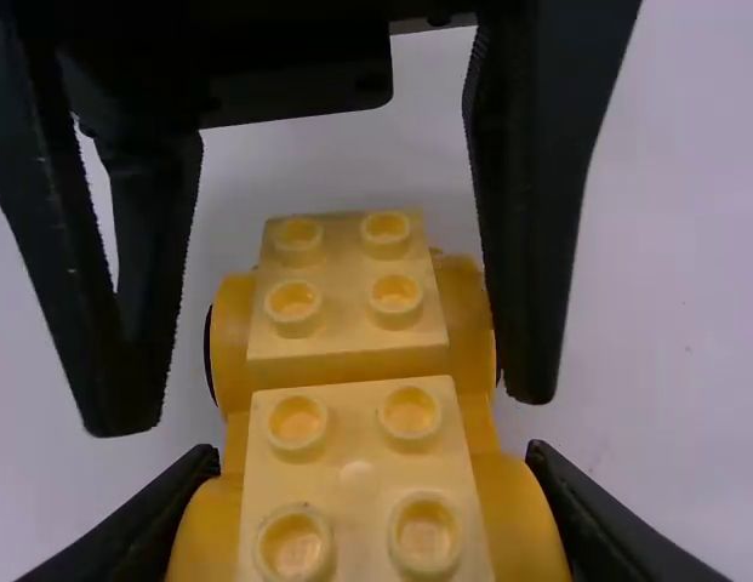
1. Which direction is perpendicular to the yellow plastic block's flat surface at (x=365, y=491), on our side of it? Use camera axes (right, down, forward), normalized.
(-0.08, -0.63, -0.77)
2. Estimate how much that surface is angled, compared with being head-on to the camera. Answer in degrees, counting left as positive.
6
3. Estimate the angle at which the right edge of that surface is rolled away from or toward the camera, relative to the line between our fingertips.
5 degrees toward the camera.
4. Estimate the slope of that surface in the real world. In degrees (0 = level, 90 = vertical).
3 degrees.
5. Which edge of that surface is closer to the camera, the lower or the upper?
The lower edge.
